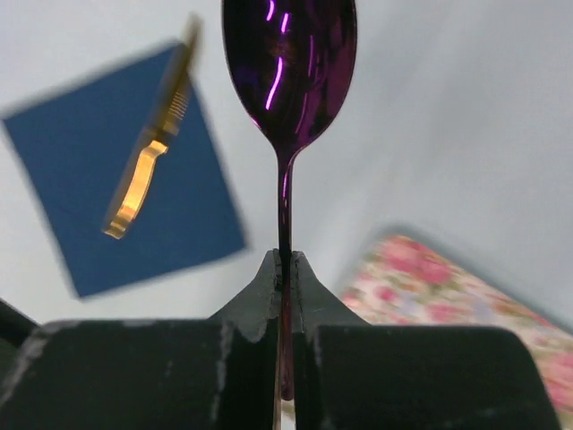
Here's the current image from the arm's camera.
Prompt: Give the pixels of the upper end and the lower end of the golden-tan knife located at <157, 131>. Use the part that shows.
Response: <202, 20> and <114, 238>

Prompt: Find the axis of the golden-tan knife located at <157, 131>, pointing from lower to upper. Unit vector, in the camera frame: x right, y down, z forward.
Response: x=0.46, y=-0.86, z=-0.24

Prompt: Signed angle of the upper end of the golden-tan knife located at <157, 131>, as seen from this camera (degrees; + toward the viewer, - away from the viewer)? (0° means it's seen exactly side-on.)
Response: 12

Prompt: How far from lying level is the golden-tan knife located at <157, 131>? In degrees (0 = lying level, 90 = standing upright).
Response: 0 degrees

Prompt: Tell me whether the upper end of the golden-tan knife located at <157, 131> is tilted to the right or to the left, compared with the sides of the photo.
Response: right

